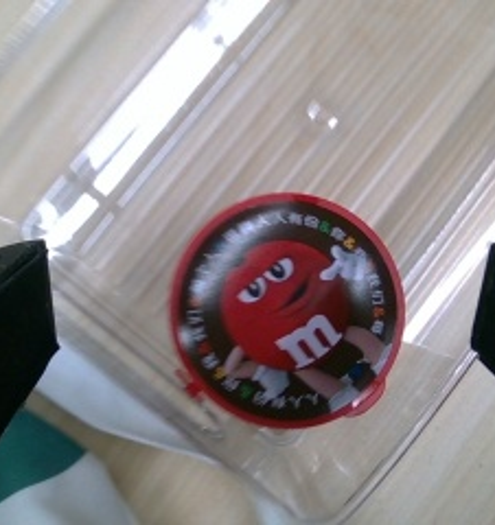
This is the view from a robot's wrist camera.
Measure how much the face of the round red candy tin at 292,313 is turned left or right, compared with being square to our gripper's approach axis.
Left by 2 deg.
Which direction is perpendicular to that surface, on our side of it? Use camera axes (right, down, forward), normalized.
[0.00, -0.07, -1.00]
